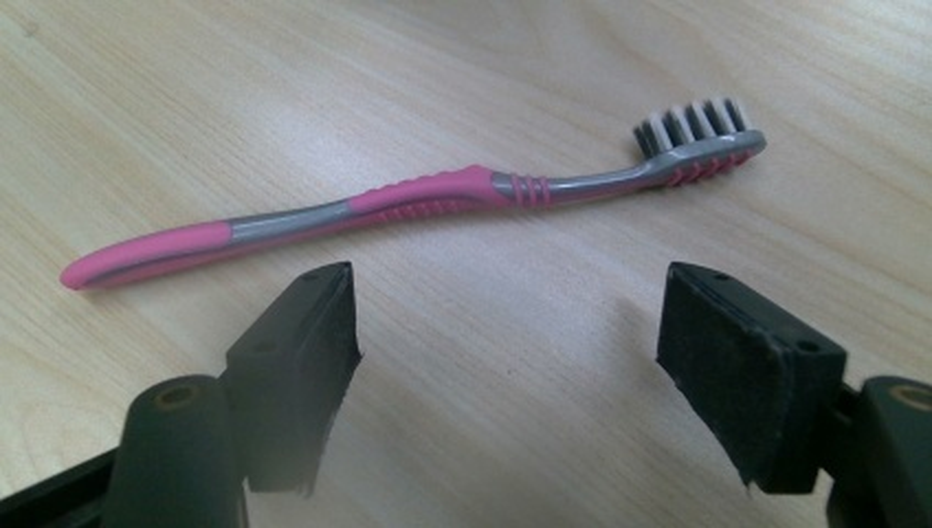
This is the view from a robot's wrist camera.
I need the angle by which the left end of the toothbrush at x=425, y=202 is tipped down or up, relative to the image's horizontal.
10 degrees down.

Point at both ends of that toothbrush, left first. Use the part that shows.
x=56, y=266 and x=764, y=144

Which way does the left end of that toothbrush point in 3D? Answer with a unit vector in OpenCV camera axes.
[-0.99, 0.17, 0.02]

